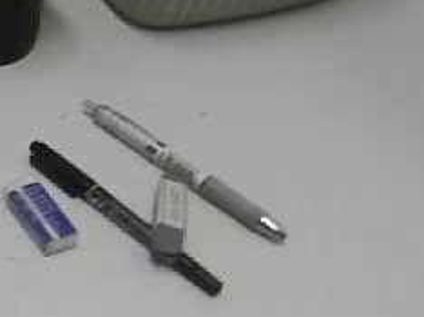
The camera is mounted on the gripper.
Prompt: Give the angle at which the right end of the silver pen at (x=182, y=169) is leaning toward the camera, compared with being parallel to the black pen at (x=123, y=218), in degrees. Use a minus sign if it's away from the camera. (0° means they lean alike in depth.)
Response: -1

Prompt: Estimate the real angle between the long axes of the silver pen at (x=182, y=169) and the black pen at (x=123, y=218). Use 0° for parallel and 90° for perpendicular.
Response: 1°

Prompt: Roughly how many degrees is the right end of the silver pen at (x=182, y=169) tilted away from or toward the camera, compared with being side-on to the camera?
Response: Toward by 20°

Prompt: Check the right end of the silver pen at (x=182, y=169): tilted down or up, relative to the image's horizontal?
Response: Down

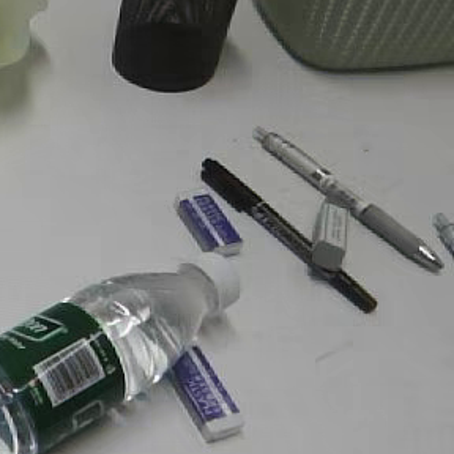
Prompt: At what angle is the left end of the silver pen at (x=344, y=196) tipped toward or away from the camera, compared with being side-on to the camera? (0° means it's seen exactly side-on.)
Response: Away by 20°

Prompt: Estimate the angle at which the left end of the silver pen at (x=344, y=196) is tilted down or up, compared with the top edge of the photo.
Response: Up by 37°

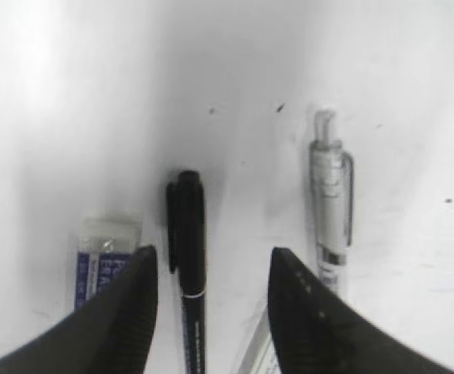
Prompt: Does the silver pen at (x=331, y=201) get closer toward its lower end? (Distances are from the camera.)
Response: No

